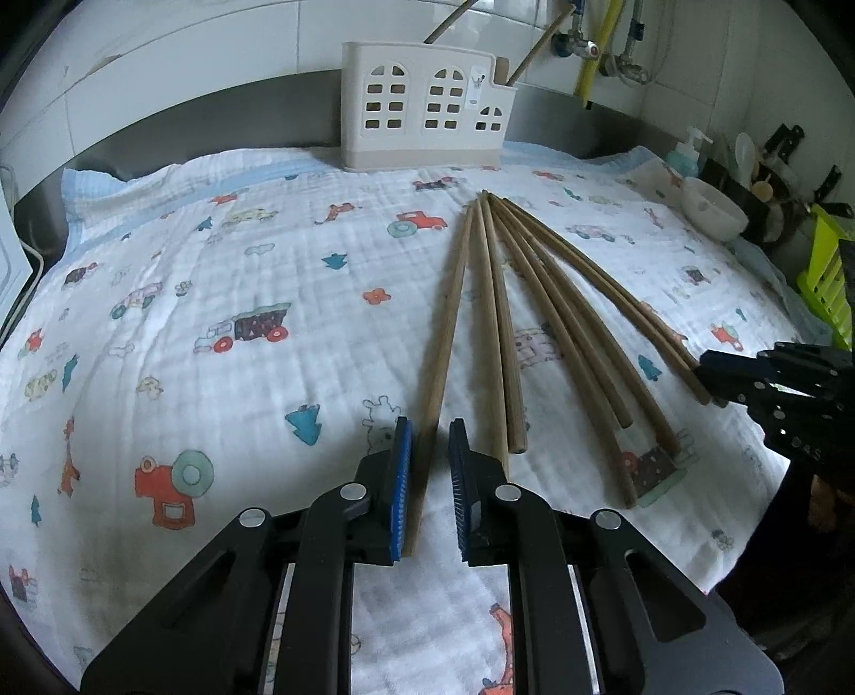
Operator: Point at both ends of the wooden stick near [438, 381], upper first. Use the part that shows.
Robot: [469, 205] and [403, 556]
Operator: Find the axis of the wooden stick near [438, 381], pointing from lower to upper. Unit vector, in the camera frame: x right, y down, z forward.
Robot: x=0.17, y=-0.76, z=0.63
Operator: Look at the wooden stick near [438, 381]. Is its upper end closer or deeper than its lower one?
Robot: deeper
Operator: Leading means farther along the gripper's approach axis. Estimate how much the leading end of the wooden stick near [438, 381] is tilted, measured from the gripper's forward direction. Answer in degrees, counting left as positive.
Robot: -12
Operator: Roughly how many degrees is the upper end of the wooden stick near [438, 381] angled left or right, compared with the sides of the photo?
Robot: right by 11 degrees
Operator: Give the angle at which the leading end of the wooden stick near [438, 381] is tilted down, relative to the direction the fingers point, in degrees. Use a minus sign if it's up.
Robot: -35
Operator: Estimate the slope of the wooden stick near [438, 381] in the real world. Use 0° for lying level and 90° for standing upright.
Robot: 1 degree
